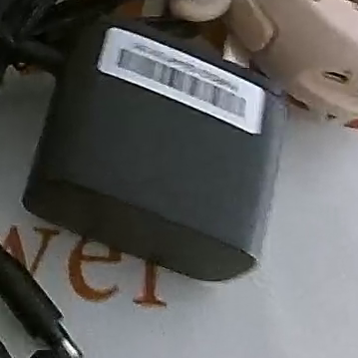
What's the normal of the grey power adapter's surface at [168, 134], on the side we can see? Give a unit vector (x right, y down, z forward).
x=0.32, y=-0.21, z=-0.92
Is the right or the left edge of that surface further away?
Right.
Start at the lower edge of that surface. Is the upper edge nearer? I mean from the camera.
No.
